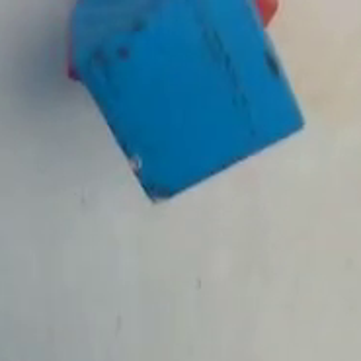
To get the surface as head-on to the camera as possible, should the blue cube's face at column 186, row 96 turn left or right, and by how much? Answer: 0°
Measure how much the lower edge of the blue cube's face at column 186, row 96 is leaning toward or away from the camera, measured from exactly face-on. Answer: Away by 20°
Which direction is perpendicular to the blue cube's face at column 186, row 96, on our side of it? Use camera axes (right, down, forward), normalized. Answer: (0.00, 0.41, -0.91)
